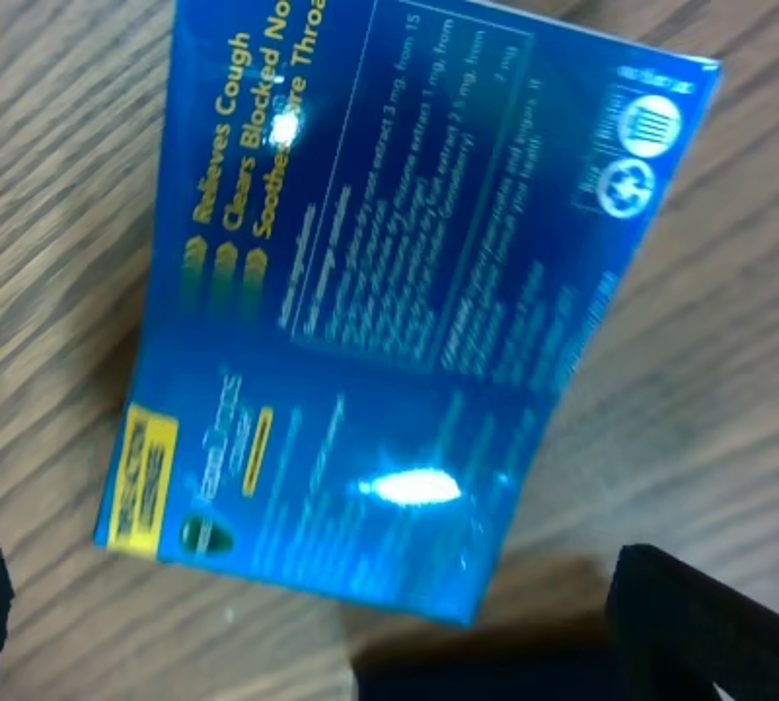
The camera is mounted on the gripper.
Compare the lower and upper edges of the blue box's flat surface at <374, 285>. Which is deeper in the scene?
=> Lower.
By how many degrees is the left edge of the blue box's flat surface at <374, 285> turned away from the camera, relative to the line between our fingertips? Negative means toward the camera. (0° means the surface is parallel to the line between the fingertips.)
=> 0
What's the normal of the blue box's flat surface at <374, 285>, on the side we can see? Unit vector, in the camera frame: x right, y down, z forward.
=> (0.12, 0.37, -0.92)
